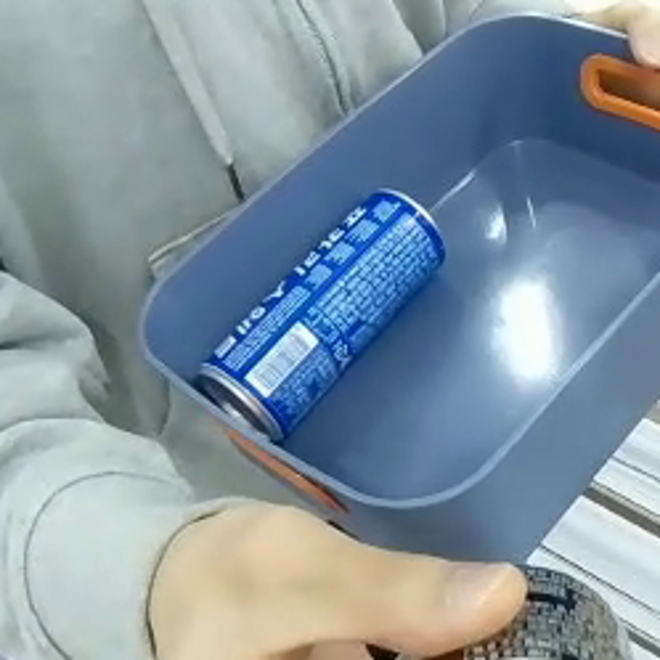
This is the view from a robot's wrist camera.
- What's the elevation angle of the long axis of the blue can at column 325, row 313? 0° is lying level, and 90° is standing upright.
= 2 deg
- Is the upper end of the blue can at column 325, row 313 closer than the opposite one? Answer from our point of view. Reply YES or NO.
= NO
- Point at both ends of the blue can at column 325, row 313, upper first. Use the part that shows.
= column 421, row 209 and column 231, row 419
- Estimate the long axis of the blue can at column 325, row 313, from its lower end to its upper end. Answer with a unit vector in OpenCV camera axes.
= x=0.62, y=-0.69, z=0.37
